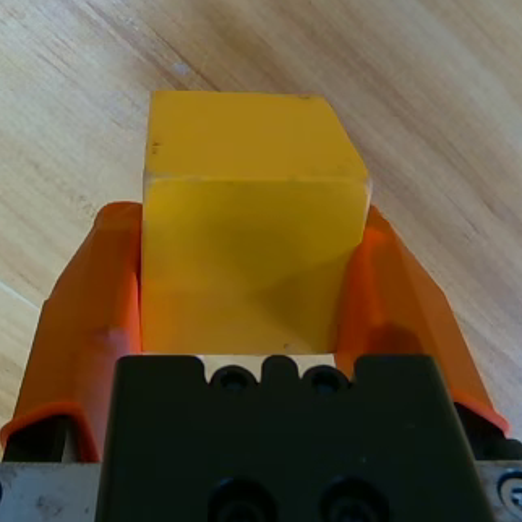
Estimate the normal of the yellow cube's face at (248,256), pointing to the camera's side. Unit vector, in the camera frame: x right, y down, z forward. [0.12, 0.55, -0.83]
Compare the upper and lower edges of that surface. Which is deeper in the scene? lower
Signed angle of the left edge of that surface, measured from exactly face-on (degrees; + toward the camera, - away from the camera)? 7
